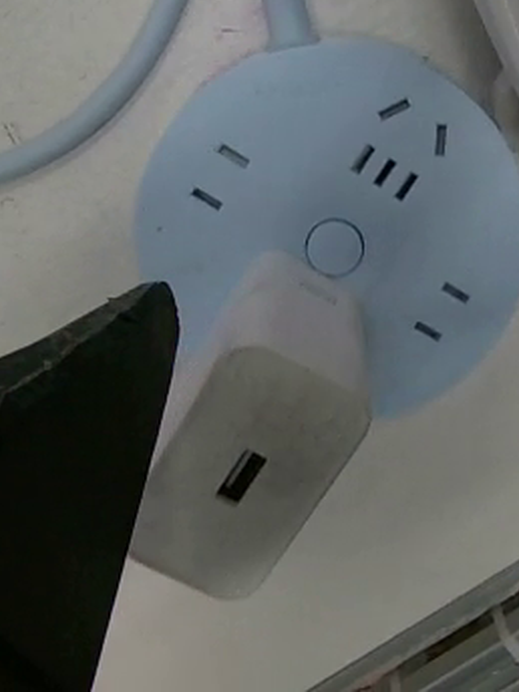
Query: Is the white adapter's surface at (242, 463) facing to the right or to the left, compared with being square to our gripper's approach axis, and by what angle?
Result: 7° to the right
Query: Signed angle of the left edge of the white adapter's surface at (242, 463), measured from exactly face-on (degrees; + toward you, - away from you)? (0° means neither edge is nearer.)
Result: -5
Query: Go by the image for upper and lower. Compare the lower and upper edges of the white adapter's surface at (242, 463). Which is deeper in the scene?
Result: The lower edge
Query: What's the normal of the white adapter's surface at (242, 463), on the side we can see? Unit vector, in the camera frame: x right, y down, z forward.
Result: (-0.06, 0.41, -0.91)
